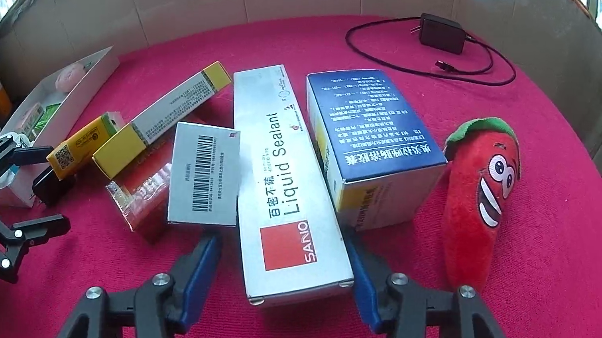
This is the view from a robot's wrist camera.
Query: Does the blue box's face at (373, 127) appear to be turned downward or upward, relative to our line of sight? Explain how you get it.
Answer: Normal (right, down, forward): x=-0.06, y=-0.61, z=-0.79
Result: up
